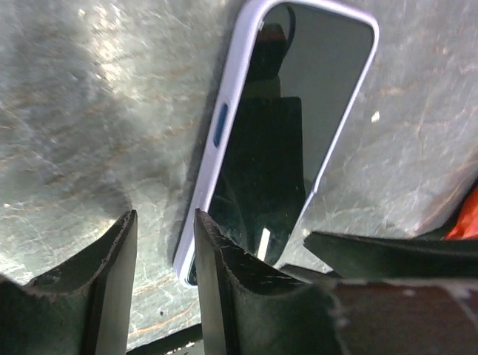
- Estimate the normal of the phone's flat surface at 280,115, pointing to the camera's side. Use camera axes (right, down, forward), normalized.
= [0.57, 0.48, -0.67]
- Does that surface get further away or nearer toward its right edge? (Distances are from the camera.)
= further away
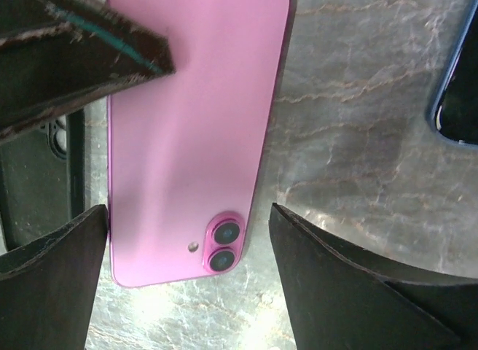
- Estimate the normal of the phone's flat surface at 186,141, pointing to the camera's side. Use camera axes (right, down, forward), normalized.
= [0.43, 0.38, -0.82]
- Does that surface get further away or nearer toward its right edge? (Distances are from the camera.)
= further away
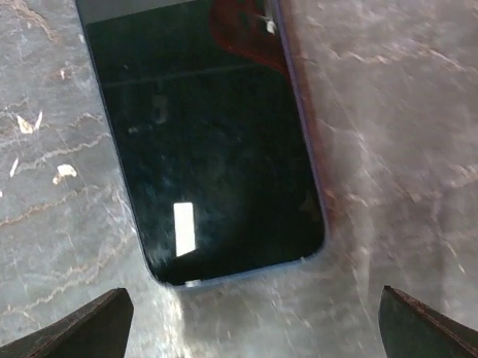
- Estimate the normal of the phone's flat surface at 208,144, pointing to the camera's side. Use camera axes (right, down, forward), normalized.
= [-0.18, -0.03, -0.98]
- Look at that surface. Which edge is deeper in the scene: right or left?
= the left edge
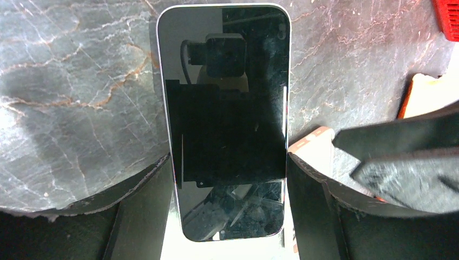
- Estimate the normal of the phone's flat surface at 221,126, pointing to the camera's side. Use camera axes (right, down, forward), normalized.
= [0.07, 0.26, -0.96]
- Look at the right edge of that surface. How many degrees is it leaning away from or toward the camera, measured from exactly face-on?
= 2 degrees away from the camera
